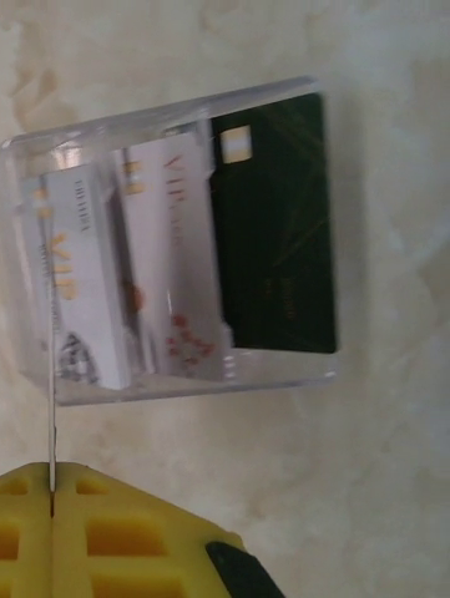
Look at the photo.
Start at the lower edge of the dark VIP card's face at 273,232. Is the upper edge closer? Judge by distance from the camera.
Yep

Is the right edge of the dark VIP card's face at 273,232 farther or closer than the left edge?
Closer

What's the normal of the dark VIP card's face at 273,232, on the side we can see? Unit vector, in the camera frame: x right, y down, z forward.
x=-0.32, y=0.26, z=-0.91

